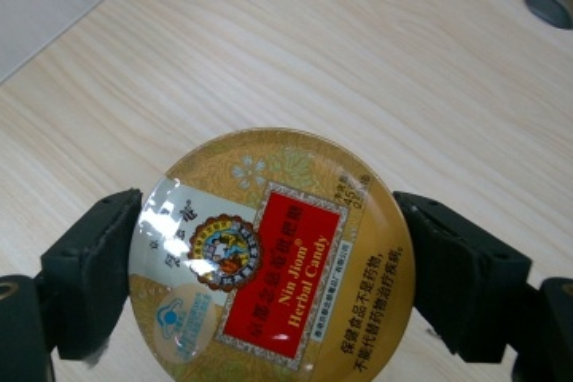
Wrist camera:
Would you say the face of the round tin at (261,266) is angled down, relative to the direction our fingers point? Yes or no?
no

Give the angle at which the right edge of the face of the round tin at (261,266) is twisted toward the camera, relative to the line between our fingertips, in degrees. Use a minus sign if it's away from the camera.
1

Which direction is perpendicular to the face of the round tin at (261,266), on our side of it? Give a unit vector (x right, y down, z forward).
x=0.13, y=-0.11, z=-0.99

